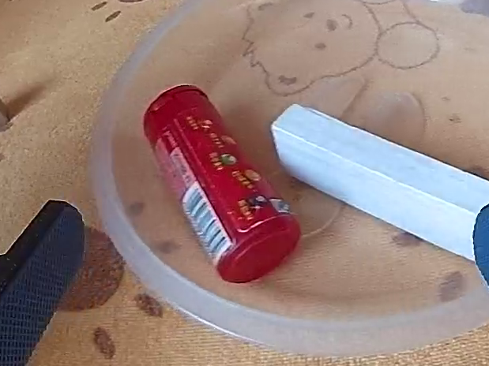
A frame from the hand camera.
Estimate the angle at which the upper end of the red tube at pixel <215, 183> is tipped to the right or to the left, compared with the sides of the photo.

Left by 34°

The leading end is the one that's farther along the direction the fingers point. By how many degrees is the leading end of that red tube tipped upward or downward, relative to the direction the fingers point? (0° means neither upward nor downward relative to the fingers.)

Up by 22°

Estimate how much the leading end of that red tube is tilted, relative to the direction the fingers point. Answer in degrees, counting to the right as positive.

-34

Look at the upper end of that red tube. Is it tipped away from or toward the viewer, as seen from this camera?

Away

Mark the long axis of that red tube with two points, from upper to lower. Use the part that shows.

<158, 94> and <276, 269>

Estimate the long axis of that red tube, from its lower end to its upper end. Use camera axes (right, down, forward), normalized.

[-0.48, -0.66, 0.58]

